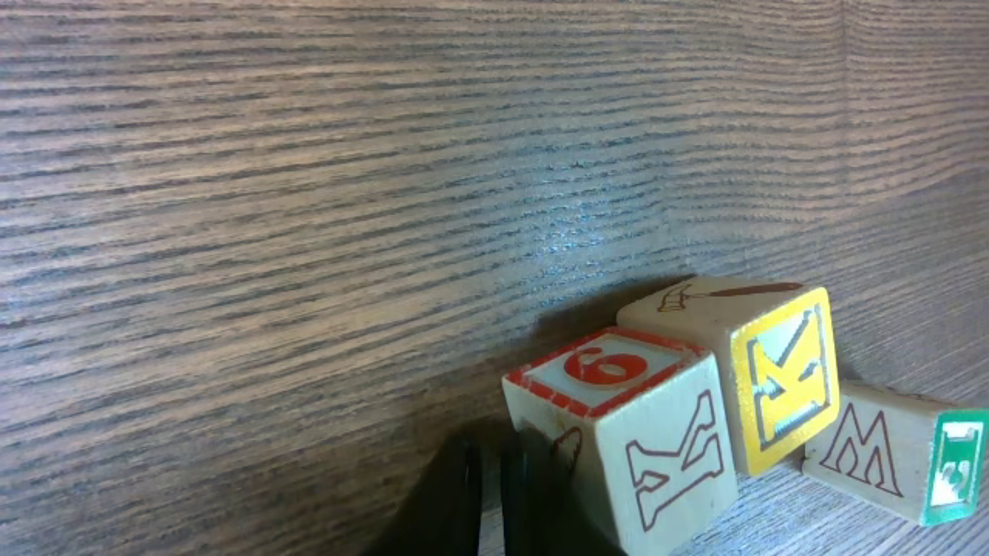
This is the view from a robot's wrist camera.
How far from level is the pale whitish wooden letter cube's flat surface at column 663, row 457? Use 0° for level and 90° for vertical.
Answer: 2°
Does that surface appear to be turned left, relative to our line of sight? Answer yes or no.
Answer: no
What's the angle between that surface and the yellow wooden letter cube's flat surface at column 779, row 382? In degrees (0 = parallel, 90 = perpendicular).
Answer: 1°
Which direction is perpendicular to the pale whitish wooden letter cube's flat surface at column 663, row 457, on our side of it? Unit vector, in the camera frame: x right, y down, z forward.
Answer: x=0.44, y=0.02, z=-0.90
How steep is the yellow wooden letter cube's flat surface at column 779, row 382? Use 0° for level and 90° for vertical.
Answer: 2°
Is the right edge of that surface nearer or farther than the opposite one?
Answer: farther
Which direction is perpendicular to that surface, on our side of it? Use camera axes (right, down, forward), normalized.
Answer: x=0.45, y=0.03, z=-0.89
